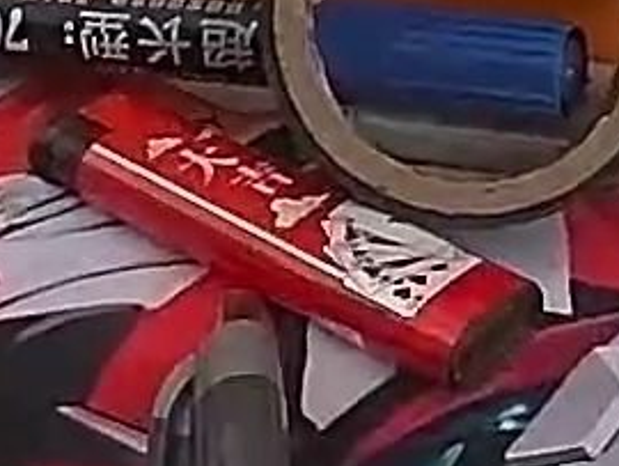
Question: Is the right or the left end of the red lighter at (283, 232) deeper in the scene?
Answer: Left

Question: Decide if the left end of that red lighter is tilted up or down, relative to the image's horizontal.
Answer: Up

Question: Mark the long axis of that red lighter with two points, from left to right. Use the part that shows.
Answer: (47, 109) and (518, 354)

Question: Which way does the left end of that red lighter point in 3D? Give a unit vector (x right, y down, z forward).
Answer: (-0.73, -0.37, 0.57)

